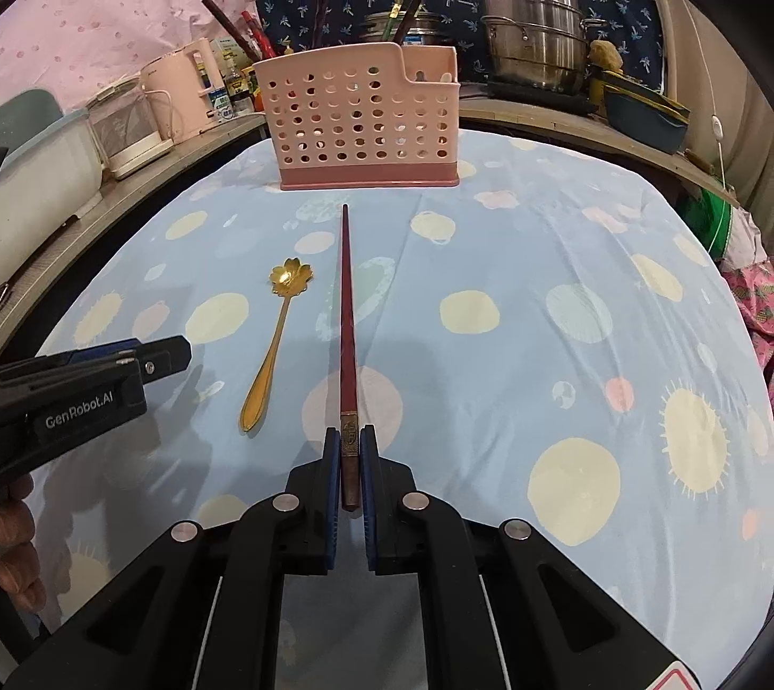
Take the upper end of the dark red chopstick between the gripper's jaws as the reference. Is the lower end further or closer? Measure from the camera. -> closer
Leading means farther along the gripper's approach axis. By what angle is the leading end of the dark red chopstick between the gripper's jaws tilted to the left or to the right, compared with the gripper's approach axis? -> left by 2 deg
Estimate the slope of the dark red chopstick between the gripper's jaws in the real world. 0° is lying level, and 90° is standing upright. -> 3 deg
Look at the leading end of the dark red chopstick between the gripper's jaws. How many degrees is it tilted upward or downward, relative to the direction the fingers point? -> up by 34 deg
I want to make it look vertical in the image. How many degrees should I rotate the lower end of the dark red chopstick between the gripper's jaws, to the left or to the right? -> turn it left by 1 deg
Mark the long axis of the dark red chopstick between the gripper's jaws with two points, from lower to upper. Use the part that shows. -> <351, 512> and <344, 204>
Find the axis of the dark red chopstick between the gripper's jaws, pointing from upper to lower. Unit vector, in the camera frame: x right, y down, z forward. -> x=0.10, y=0.73, z=-0.67
